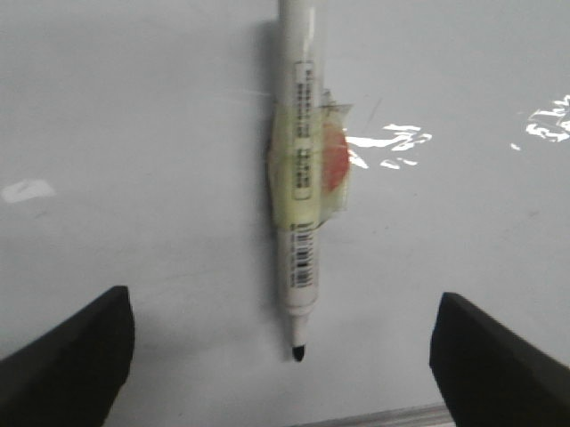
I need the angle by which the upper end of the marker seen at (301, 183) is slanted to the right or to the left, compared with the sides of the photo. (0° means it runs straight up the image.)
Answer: To the right by 1°.
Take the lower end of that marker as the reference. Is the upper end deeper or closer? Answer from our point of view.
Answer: Closer.
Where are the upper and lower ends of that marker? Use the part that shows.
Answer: (306, 0) and (297, 360)
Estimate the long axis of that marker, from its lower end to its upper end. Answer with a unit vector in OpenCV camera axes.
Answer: [0.02, -0.97, -0.24]
